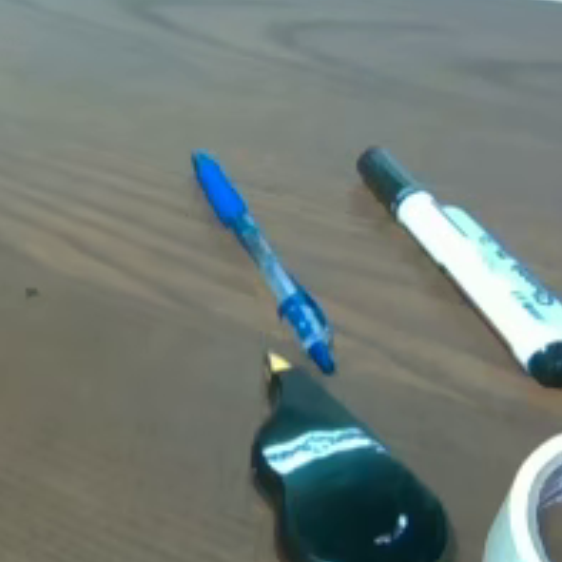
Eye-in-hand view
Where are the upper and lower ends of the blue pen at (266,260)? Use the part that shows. (193,153) and (338,368)
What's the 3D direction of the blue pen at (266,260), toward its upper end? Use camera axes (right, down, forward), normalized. (-0.41, -0.62, 0.67)
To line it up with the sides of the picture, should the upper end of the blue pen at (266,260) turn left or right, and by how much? Turn it right by 34 deg
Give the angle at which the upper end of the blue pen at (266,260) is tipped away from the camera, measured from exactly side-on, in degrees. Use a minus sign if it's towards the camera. 45
